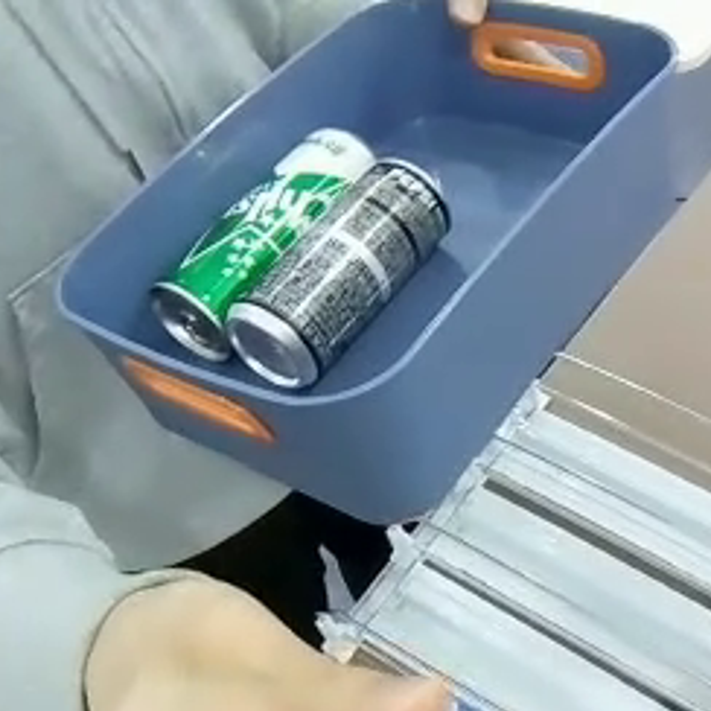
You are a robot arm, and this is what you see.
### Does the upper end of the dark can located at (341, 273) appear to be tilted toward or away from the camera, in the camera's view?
away

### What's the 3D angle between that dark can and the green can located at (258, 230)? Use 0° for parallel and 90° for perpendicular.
4°

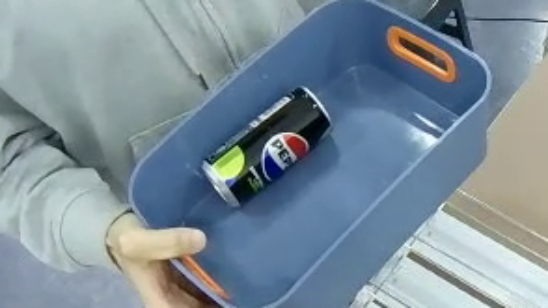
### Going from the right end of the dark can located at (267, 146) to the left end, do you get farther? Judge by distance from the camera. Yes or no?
no

